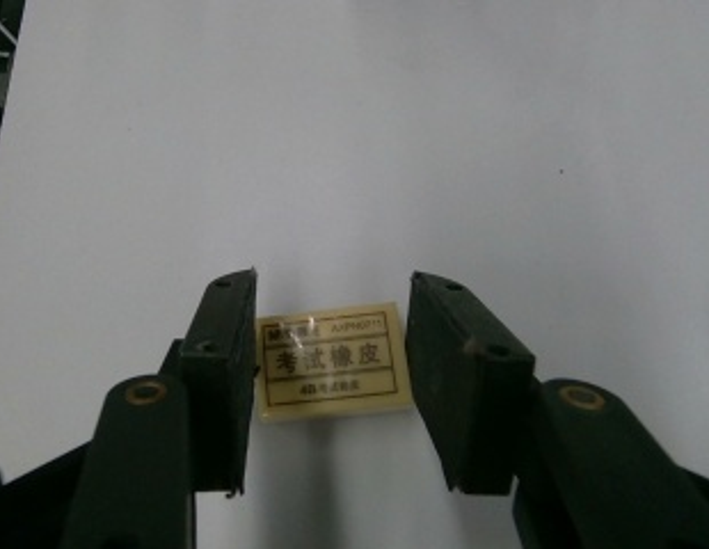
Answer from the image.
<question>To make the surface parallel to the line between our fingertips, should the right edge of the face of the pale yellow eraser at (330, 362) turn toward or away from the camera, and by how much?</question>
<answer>Turn it 7 deg away from the camera</answer>
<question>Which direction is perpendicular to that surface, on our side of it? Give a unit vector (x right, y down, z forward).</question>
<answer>x=0.02, y=-0.30, z=-0.95</answer>
